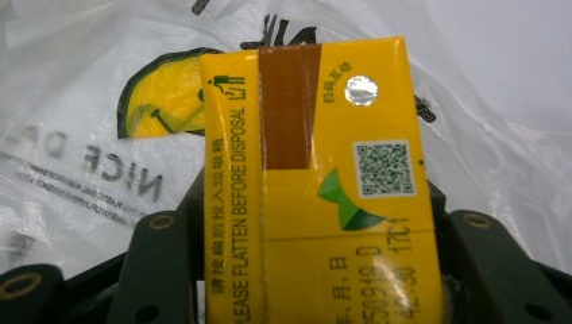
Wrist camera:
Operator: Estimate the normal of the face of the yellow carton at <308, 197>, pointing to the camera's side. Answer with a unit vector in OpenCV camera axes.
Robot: x=-0.03, y=-0.16, z=-0.99
